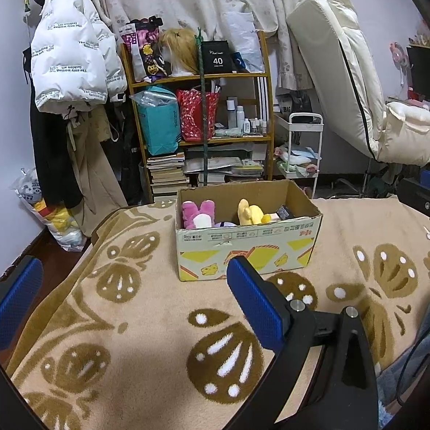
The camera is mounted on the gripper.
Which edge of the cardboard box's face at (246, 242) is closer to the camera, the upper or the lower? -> The upper edge
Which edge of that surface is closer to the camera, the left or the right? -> The left edge
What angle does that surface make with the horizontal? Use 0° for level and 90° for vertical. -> 89°
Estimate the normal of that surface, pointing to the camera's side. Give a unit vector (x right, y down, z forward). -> (0.14, 0.54, -0.83)
